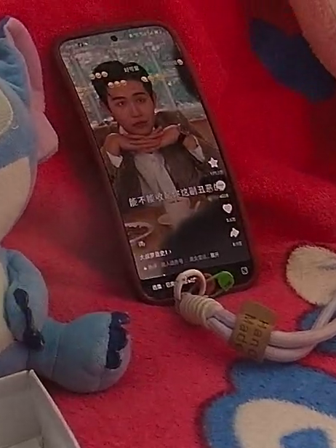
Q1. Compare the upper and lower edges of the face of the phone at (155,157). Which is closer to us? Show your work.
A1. Normal (right, down, forward): x=0.21, y=-0.09, z=-0.97
Result: Lower.

